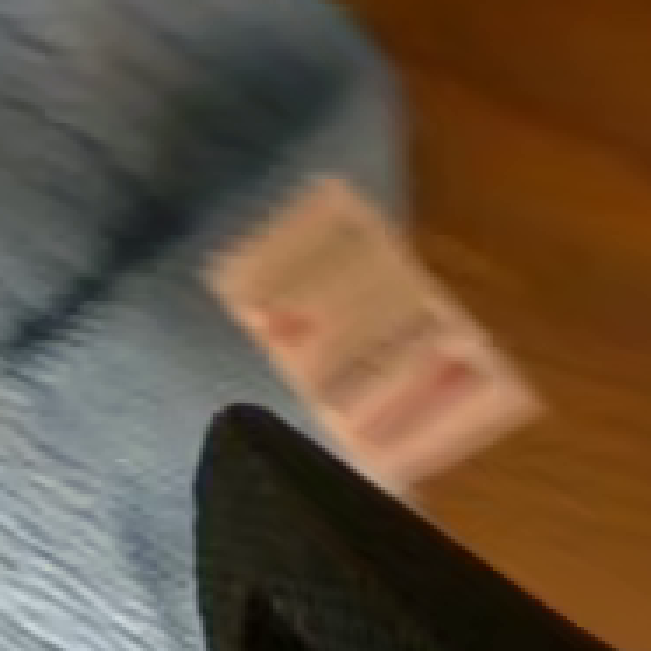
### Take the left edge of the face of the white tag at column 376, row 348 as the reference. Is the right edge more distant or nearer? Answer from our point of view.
More distant

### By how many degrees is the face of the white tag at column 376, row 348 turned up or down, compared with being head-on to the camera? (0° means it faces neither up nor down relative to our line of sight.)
Down by 9°

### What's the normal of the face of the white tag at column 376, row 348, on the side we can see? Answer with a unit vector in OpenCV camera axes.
[0.38, 0.13, -0.91]

